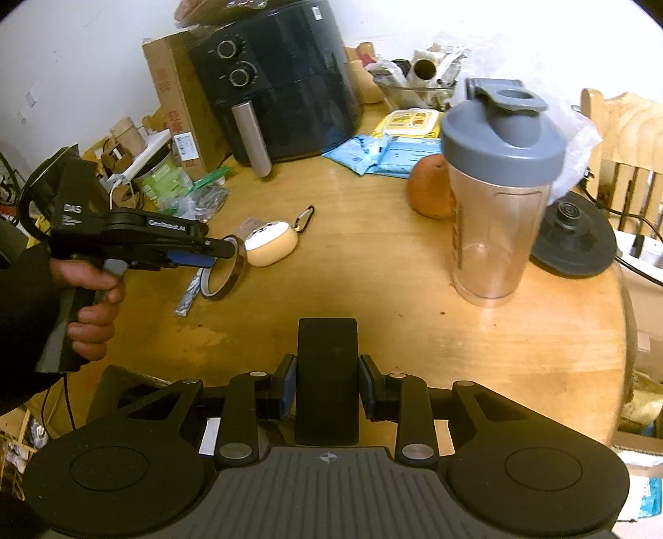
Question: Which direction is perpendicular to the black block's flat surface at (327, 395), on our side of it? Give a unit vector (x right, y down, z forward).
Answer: (-0.02, -0.49, -0.87)

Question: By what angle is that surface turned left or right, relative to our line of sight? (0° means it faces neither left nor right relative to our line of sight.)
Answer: 2° left

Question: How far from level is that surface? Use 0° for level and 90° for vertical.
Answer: 18°

